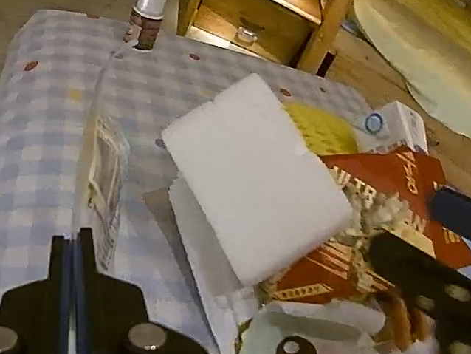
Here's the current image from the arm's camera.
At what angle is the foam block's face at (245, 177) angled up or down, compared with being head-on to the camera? 16° up
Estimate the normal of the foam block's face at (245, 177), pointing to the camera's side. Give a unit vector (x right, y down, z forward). [-0.15, -0.28, -0.95]
